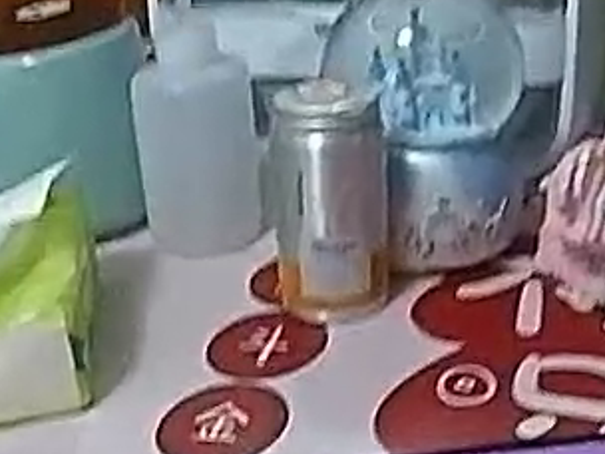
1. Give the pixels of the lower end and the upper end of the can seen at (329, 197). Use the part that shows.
(340, 319) and (319, 76)
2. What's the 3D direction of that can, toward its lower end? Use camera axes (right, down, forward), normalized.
[0.10, 0.94, 0.32]
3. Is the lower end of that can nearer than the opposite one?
No.
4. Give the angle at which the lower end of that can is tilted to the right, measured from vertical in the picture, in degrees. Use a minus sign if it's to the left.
5
